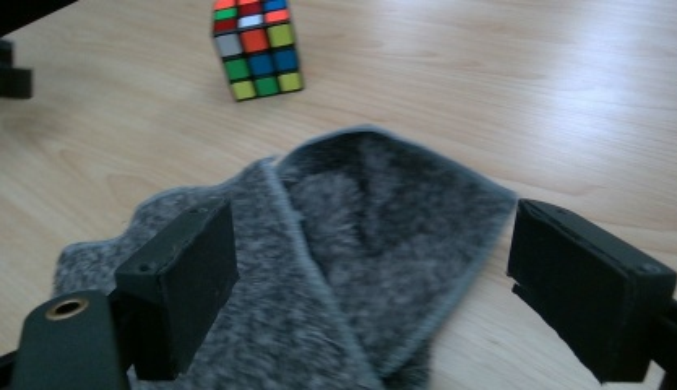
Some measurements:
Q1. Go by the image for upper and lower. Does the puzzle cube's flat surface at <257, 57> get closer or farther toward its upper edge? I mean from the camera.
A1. Closer

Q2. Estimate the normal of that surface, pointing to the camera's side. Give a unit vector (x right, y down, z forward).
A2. x=0.13, y=0.66, z=-0.75

